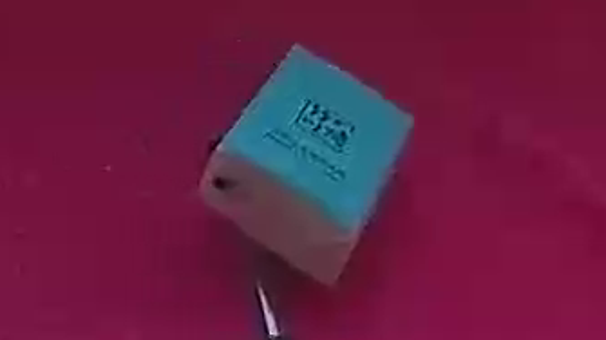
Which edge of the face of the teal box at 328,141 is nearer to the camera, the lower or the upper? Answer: the lower edge
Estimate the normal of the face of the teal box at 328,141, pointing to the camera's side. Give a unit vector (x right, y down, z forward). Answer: [0.45, -0.69, -0.57]
